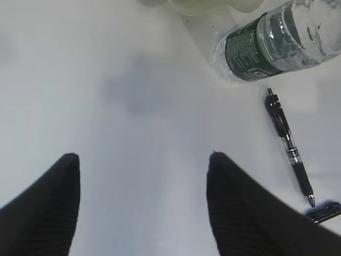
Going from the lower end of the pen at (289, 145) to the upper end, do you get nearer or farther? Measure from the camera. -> nearer
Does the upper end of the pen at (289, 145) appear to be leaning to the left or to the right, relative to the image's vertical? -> left
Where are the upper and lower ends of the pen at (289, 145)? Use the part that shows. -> (267, 89) and (313, 207)
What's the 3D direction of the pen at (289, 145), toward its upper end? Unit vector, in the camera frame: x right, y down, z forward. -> x=-0.36, y=-0.92, z=-0.14
